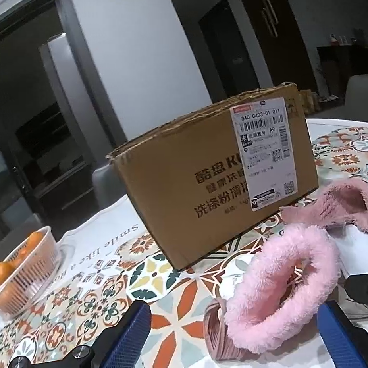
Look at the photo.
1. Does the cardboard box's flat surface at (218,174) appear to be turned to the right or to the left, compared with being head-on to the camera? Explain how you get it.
Normal (right, down, forward): x=0.28, y=0.21, z=-0.94
Result: to the right
